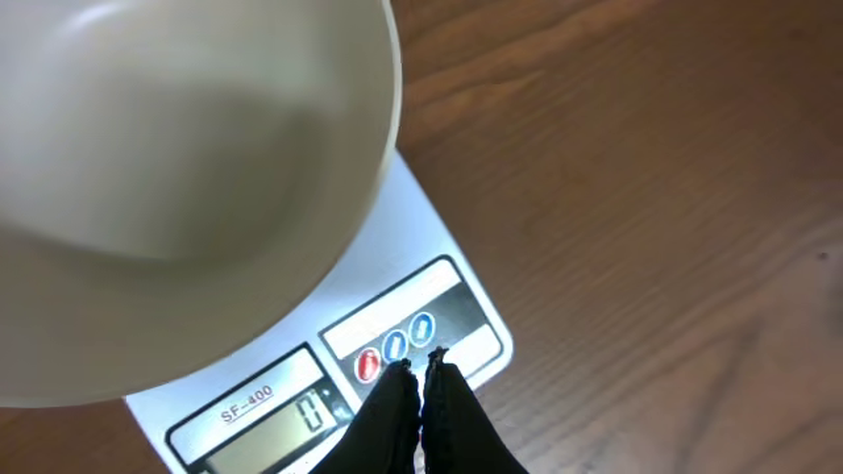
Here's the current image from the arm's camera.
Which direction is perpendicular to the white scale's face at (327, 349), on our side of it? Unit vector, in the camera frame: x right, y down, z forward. [0.17, -0.03, -0.99]
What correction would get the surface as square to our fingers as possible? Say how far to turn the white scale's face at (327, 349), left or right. Turn it 11 deg left
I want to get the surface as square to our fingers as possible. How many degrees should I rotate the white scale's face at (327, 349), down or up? Turn it 28 deg down
